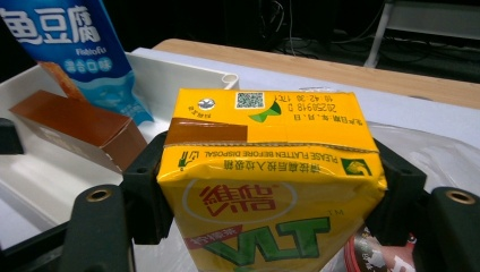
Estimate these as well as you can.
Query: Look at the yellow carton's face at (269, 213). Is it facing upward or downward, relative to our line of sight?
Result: Downward
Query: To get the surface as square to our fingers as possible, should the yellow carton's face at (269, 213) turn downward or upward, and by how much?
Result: Turn it upward by 21°
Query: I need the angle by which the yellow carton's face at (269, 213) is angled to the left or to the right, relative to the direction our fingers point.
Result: To the left by 2°
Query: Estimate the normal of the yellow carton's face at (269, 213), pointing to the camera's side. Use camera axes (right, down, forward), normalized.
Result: [-0.03, 0.63, -0.78]
